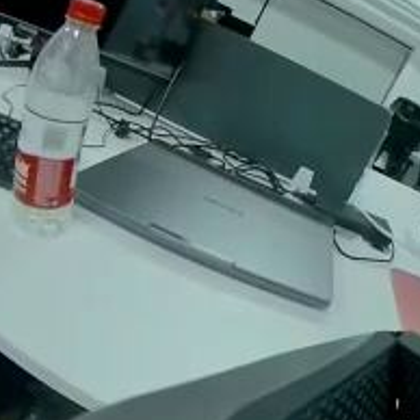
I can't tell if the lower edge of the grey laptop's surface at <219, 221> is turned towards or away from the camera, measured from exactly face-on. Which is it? towards
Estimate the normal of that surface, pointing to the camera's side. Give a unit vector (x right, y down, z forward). [0.29, -0.82, -0.50]
